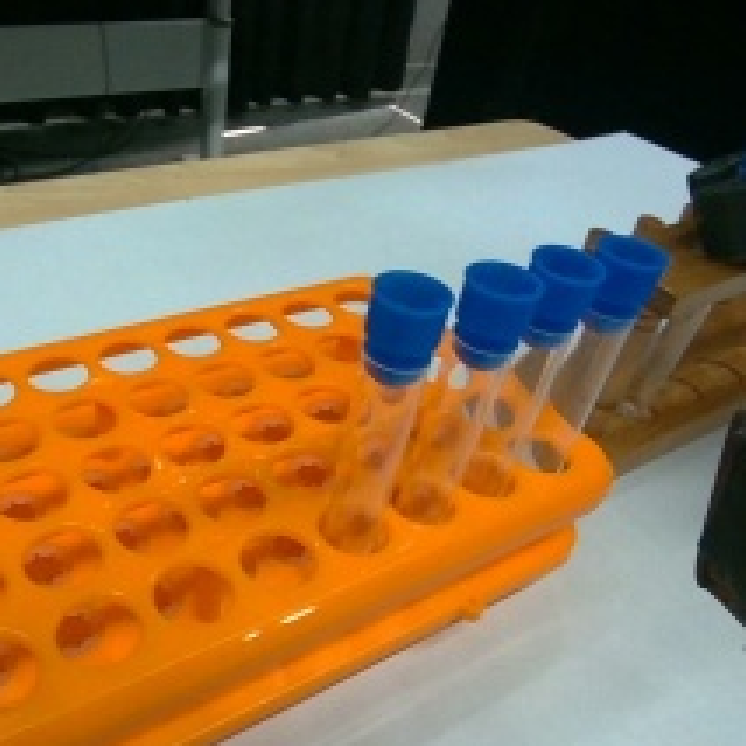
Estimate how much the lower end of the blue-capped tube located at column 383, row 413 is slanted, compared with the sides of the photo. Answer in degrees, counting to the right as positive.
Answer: -15
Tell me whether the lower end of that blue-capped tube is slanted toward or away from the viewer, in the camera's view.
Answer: Away
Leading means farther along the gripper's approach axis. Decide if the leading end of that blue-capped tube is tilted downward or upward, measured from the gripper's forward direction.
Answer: Down
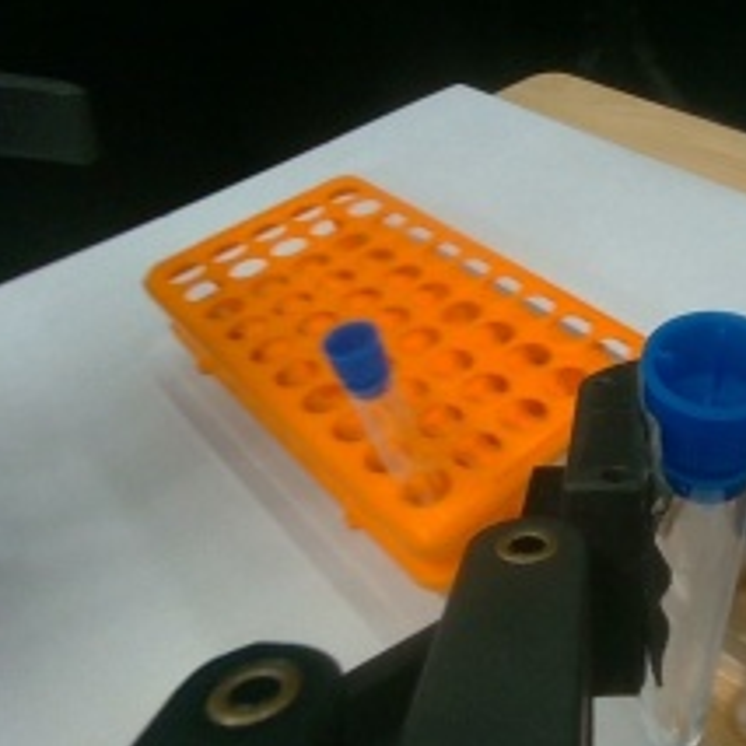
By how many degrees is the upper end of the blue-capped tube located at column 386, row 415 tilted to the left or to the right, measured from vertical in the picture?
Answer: 27 degrees left
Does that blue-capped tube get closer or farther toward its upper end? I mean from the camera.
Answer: Closer
